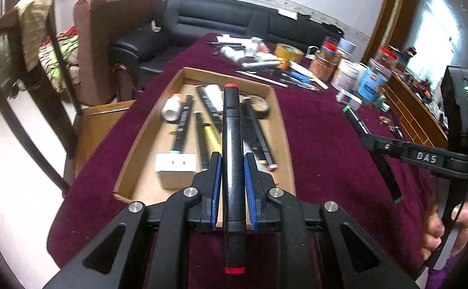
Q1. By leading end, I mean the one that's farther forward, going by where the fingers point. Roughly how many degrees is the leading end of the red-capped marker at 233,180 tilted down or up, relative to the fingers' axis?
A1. 40 degrees up

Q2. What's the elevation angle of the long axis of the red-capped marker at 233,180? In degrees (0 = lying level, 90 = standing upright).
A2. 15 degrees

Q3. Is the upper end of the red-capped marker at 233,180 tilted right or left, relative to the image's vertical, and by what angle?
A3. 2 degrees left

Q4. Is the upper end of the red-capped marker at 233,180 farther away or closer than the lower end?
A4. Farther away

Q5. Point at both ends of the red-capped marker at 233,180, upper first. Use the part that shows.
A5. 229,84 and 236,274

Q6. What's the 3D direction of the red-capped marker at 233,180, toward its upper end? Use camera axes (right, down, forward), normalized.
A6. [-0.04, -0.91, 0.41]

